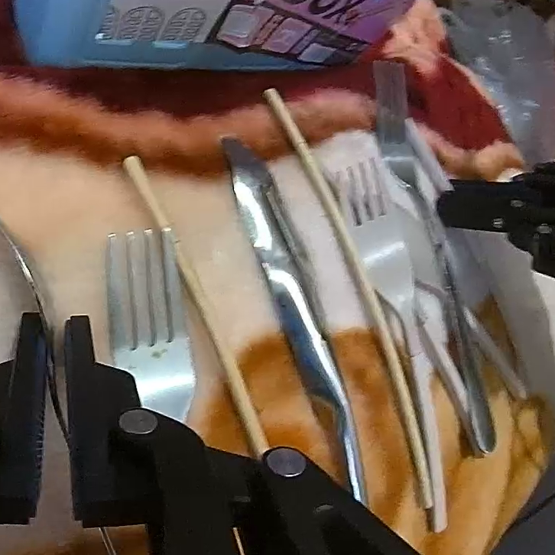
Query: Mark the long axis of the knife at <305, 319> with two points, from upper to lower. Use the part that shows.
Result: <228, 136> and <359, 506>
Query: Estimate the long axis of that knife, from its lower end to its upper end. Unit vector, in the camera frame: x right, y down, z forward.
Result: (-0.38, -0.92, 0.08)
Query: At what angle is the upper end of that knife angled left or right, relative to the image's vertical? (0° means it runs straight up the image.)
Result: 20 deg left
